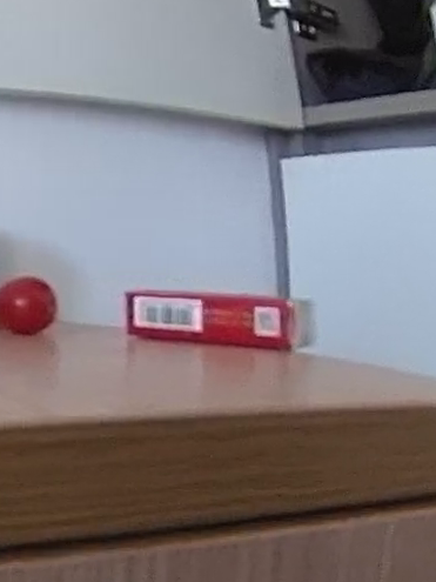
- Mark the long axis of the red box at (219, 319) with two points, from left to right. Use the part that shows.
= (126, 313) and (312, 327)
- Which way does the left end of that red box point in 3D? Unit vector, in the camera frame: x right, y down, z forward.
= (-0.94, -0.01, 0.33)
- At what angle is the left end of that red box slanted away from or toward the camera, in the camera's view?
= 19° away.
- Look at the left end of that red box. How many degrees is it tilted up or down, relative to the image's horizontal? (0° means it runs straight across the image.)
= 4° up.
